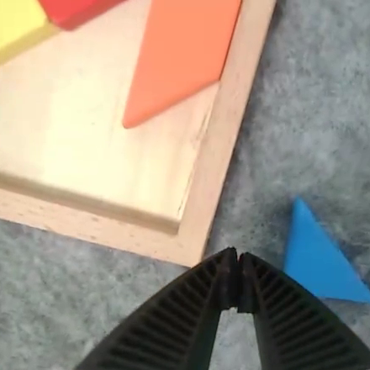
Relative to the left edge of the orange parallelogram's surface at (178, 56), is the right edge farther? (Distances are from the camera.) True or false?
false
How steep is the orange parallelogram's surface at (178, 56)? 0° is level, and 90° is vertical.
0°
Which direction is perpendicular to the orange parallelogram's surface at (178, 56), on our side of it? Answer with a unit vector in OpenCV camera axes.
x=-0.14, y=0.10, z=-0.99
